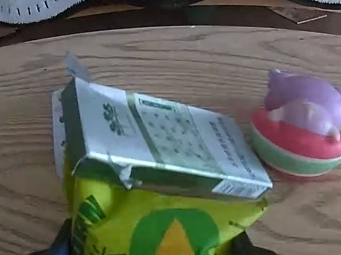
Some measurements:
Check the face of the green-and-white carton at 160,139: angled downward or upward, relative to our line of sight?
up
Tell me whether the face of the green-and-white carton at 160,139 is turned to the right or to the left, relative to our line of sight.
right
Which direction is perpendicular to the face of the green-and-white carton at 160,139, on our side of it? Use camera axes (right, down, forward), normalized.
(0.37, -0.77, -0.51)
